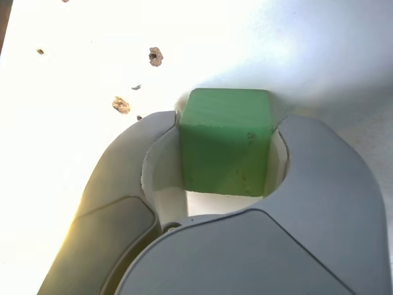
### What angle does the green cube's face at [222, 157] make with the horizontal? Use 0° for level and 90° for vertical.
4°.

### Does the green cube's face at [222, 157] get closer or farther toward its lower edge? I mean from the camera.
Farther.

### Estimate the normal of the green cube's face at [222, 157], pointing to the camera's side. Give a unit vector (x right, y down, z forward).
[-0.15, 0.52, -0.84]

